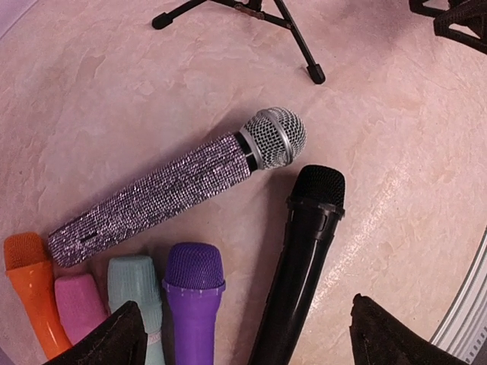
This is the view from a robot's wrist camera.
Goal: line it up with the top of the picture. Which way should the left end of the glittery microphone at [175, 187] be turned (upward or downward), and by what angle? turn it upward by 28°
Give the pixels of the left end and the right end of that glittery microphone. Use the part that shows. [52, 256] and [302, 122]
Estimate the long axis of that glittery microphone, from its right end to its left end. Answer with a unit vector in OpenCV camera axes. [-0.88, 0.46, -0.10]
